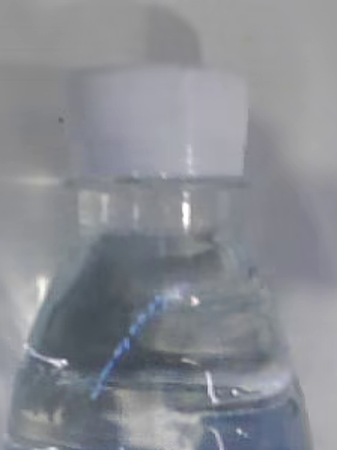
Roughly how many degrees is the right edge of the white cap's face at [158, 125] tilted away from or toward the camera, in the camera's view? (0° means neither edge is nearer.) 0°.
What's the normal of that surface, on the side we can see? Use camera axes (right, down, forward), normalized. (0.02, 0.08, -1.00)
